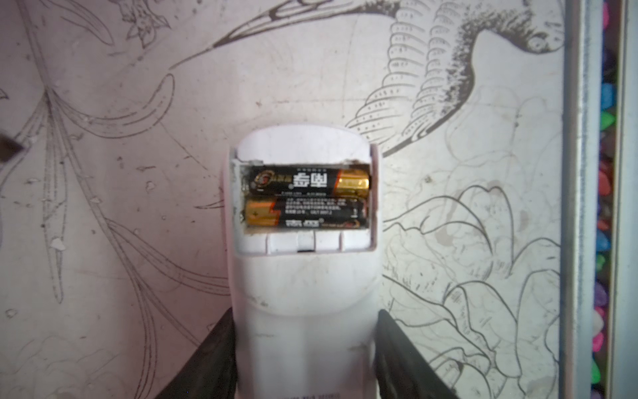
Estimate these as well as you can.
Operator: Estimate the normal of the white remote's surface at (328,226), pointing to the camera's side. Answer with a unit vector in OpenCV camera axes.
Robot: (0.09, 0.07, -0.99)
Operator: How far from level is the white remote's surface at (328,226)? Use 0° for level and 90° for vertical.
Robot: 3 degrees
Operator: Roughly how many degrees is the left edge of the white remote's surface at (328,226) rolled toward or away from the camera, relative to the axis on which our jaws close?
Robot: toward by 1 degree
